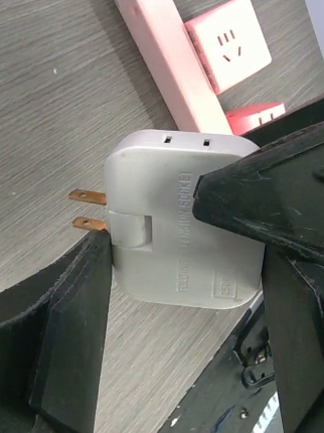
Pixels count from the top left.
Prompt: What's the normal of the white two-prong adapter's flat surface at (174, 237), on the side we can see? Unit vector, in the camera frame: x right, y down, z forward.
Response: [-0.19, 0.47, -0.86]

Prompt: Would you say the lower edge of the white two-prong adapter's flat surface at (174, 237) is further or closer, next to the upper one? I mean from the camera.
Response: Further.

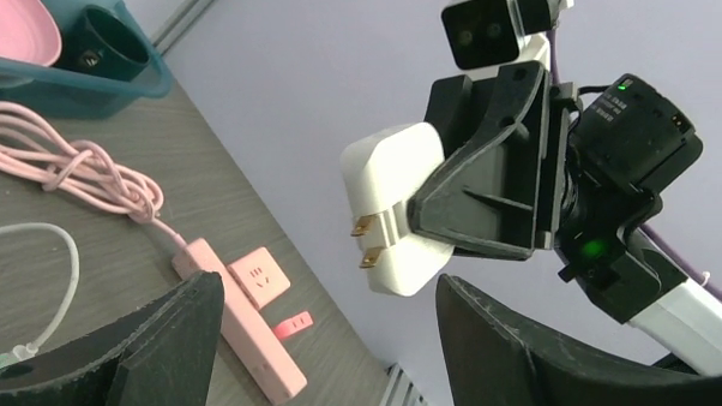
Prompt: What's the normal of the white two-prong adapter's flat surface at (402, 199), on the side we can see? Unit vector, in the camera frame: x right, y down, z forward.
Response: [0.78, -0.04, -0.63]

